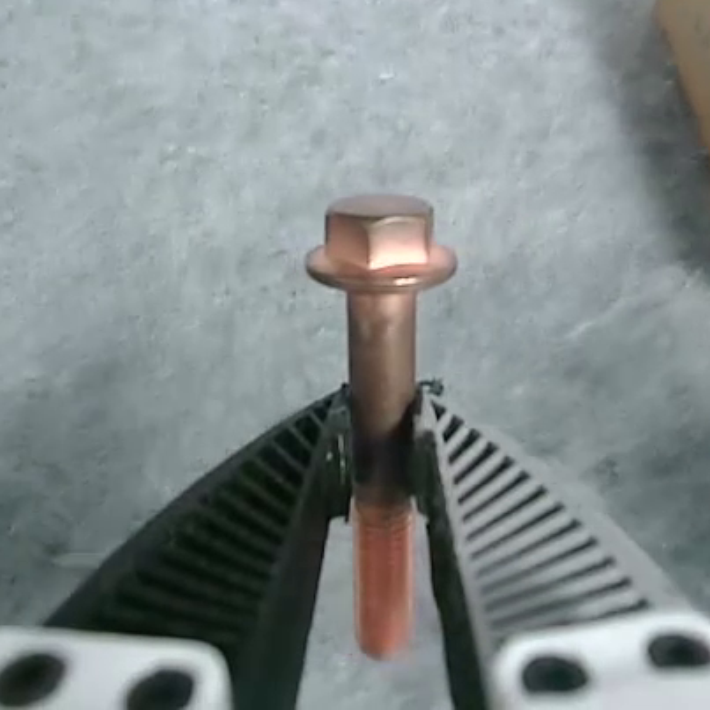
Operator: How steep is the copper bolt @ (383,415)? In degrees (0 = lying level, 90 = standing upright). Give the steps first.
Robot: Ends: upper (381,196); lower (385,658)
Axis, lower to upper (right, down, forward): [-0.02, -0.89, -0.45]
Up: [-0.05, -0.43, -0.90]
Result: 52 degrees
